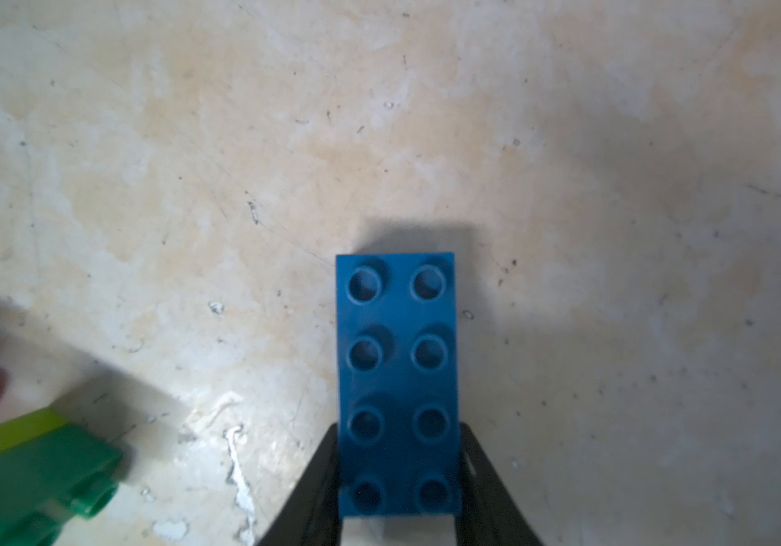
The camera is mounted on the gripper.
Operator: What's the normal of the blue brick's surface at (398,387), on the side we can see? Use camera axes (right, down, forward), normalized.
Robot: x=-0.02, y=-0.03, z=-1.00
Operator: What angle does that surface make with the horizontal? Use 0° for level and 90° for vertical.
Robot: 1°
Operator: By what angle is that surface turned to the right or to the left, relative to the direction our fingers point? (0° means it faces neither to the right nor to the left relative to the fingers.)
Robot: 1° to the left
